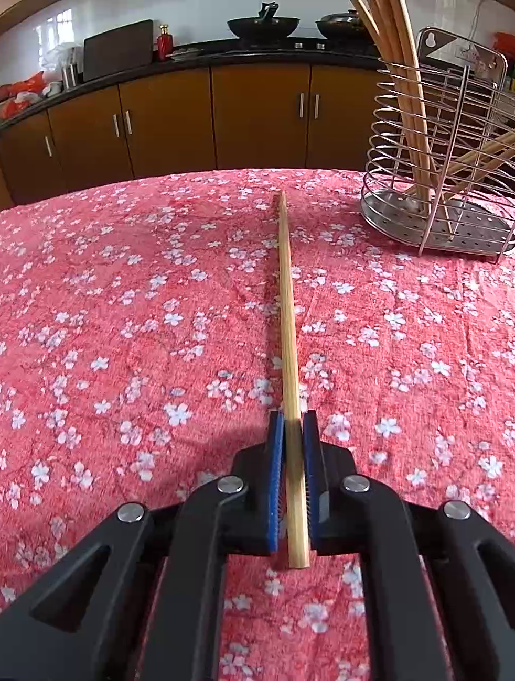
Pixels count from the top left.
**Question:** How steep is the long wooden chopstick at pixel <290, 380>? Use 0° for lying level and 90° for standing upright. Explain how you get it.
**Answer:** Ends: upper <282, 190>; lower <300, 568>
Axis, lower to upper (right, down, forward): x=0.03, y=-0.78, z=0.63
Up: x=-0.05, y=-0.63, z=-0.78
Result: 0°

